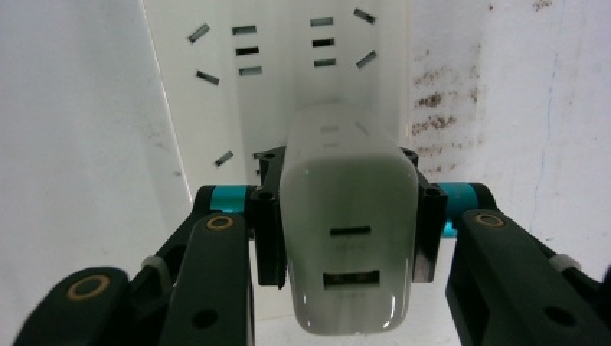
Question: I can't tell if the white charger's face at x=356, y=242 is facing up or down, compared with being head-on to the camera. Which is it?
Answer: Down

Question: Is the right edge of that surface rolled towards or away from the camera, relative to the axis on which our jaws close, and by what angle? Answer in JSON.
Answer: {"direction": "away", "degrees": 1}

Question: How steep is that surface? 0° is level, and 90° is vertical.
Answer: 4 deg

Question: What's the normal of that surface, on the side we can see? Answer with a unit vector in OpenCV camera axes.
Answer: [0.03, 0.31, -0.95]

